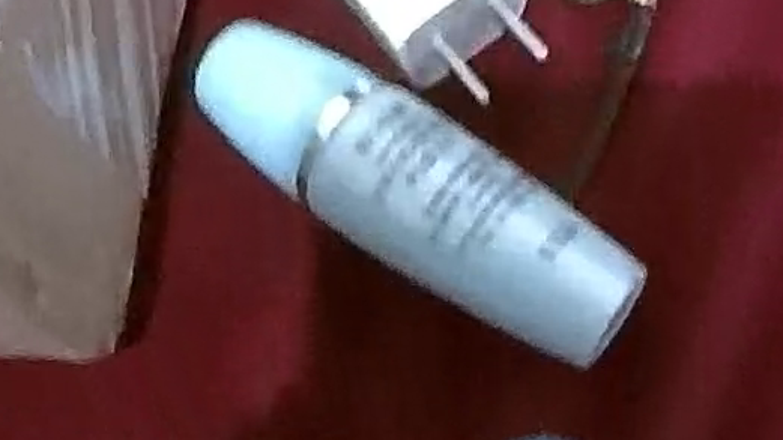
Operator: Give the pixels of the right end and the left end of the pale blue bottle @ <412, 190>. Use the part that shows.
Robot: <619, 332> and <209, 43>
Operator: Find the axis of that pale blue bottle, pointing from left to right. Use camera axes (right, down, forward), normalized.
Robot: x=0.77, y=0.55, z=-0.31
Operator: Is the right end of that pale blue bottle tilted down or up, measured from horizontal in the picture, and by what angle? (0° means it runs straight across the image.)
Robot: down by 35 degrees
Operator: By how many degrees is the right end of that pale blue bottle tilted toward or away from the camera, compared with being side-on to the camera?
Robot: toward the camera by 20 degrees
